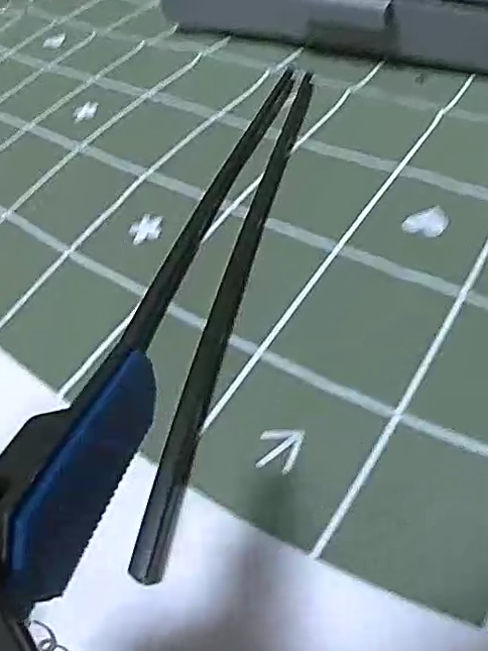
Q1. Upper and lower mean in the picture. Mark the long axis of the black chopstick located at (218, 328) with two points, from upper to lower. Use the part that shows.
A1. (311, 74) and (142, 583)

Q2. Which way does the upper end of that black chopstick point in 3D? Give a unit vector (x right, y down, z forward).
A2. (0.25, -0.80, 0.54)

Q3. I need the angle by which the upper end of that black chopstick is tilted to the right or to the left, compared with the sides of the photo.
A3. 18 degrees right

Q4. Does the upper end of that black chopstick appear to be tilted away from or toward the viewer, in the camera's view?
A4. away

